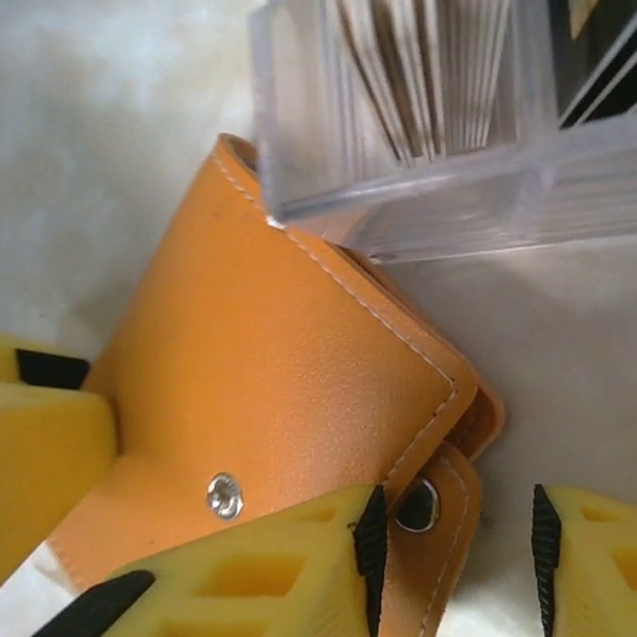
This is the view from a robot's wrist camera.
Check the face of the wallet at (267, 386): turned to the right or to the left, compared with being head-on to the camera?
Left
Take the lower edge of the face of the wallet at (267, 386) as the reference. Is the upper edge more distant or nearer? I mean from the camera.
Nearer
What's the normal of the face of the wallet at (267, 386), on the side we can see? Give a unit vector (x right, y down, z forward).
(-0.62, 0.08, -0.78)
